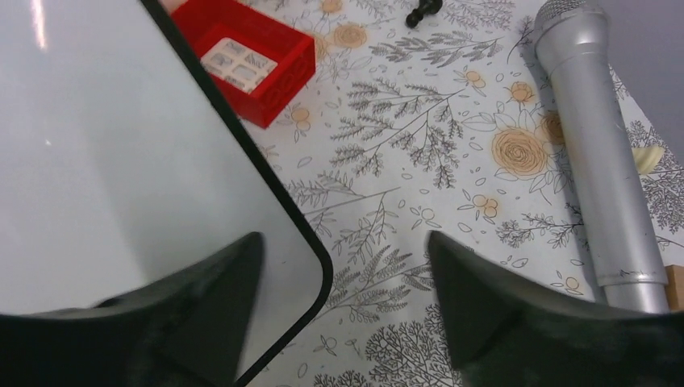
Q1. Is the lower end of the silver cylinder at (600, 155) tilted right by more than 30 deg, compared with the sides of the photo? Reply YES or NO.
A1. NO

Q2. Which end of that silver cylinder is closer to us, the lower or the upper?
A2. the lower end

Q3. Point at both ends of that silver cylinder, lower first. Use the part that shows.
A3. (641, 312) and (561, 5)

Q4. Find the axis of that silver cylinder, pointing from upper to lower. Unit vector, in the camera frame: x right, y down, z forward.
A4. (-0.03, 0.93, -0.37)

